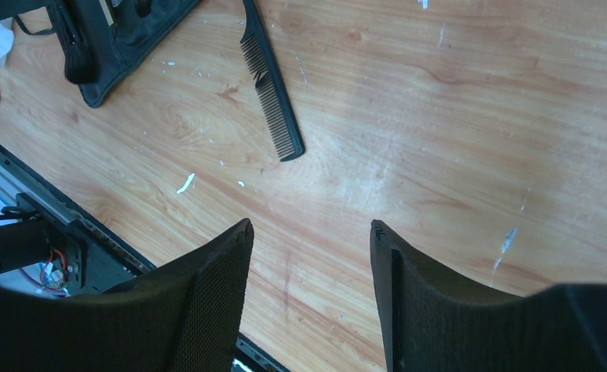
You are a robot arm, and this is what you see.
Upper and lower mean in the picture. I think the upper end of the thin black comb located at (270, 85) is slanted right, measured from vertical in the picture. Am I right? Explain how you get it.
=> Ends: upper (242, 0); lower (293, 159)
Result: No
